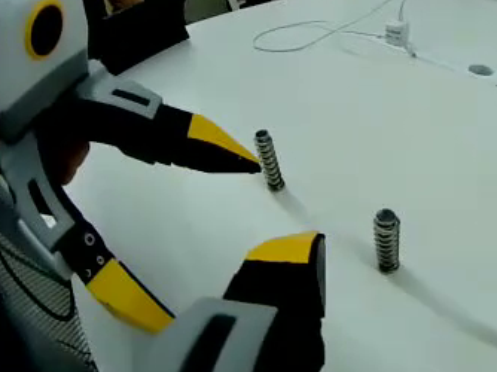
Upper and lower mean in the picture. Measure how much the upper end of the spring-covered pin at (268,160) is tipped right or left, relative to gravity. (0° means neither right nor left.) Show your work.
Ends: upper (260,129); lower (278,191)
Axis, lower to upper (right, down, forward): (-0.26, -0.70, -0.67)
Up: (-0.26, -0.70, -0.67)
Result: 0 degrees

